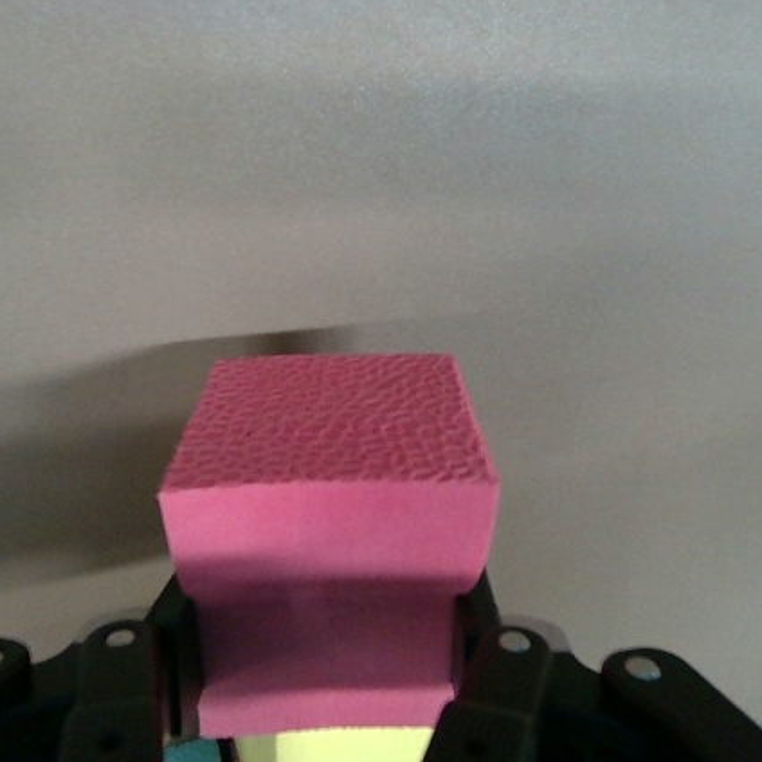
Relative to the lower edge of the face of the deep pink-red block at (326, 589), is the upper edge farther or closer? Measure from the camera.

closer

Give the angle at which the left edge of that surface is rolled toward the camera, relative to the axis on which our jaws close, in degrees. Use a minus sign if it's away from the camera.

3

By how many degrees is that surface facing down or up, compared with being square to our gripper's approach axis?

17° down

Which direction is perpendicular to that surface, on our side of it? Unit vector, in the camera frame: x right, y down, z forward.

(0.05, 0.44, -0.90)

